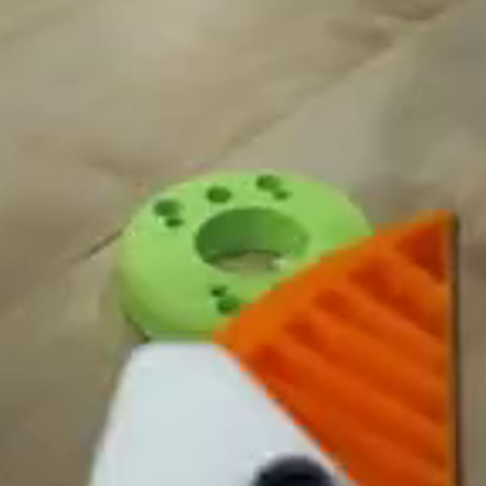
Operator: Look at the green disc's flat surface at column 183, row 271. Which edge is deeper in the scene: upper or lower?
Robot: Upper.
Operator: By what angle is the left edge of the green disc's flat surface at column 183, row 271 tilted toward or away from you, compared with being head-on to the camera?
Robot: 5 degrees away.
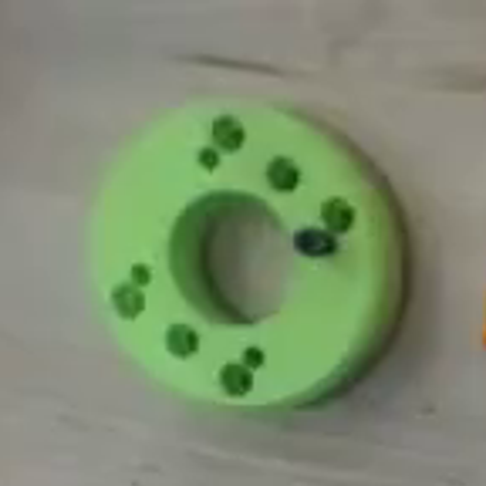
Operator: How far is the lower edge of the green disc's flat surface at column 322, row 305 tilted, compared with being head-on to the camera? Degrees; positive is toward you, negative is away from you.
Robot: 3
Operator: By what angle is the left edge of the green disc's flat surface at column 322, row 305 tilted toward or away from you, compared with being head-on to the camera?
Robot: 23 degrees away.
